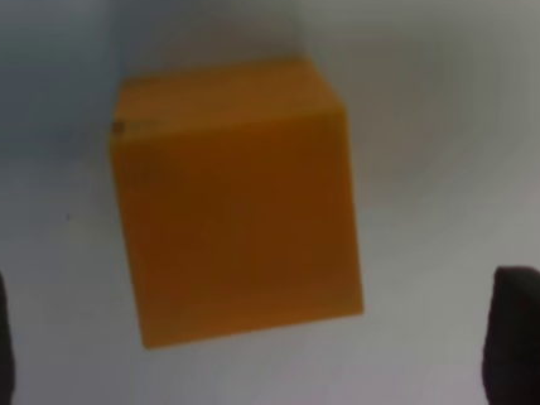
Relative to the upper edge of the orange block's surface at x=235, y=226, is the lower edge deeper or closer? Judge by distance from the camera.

deeper

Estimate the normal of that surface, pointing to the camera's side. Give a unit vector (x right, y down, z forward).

(0.14, 0.35, -0.93)

